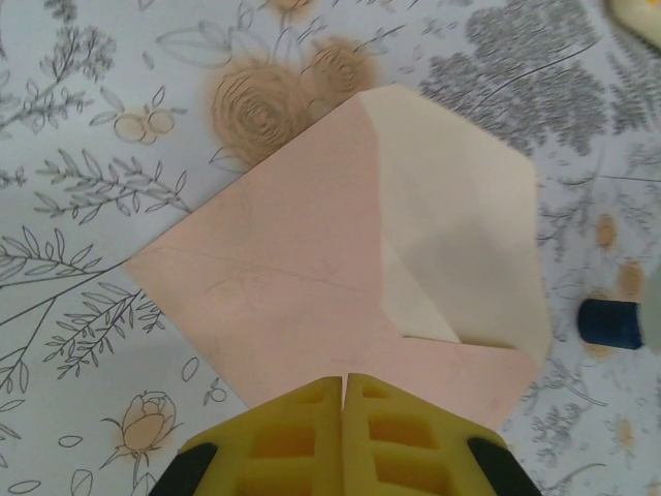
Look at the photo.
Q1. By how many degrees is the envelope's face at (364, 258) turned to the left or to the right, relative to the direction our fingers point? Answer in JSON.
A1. {"direction": "right", "degrees": 28}

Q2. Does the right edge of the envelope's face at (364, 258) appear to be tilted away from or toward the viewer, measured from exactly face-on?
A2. away

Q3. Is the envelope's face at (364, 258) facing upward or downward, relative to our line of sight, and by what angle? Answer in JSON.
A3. {"direction": "up", "degrees": 1}

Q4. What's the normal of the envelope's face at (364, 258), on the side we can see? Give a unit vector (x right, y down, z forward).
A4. [0.40, -0.03, -0.92]

